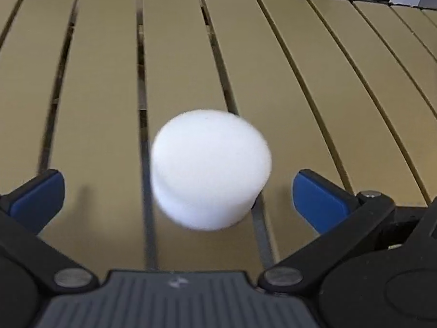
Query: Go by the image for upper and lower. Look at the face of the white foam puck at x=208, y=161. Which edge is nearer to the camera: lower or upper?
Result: The lower edge.
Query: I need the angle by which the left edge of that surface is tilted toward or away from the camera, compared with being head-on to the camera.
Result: 8 degrees toward the camera.
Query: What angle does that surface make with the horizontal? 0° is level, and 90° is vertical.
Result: 5 degrees.
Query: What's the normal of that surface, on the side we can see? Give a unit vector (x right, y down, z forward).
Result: x=0.14, y=-0.49, z=-0.86
